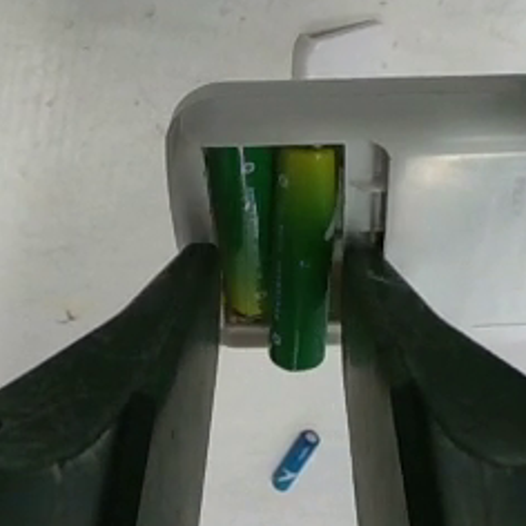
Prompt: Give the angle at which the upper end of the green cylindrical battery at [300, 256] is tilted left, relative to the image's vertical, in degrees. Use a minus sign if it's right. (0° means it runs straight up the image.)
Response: -3

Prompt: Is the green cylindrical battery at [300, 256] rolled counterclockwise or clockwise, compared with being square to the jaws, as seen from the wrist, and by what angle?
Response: clockwise by 2 deg

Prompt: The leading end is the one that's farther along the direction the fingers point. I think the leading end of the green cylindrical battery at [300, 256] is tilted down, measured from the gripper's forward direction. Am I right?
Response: no

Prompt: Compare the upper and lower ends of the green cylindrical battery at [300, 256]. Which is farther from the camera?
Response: lower

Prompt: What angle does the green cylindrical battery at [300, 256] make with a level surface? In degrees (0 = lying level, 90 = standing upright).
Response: 5 deg

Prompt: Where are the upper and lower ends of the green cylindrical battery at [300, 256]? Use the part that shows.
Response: [306, 146] and [295, 368]

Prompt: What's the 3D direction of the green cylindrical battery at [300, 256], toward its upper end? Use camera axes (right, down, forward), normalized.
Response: [0.01, -0.77, -0.64]

